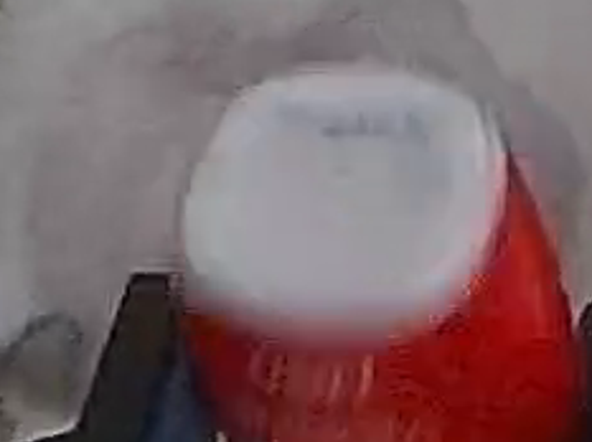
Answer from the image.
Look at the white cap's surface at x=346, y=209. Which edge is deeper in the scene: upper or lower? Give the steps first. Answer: Normal (right, down, forward): [-0.19, -0.43, -0.88]
Result: upper
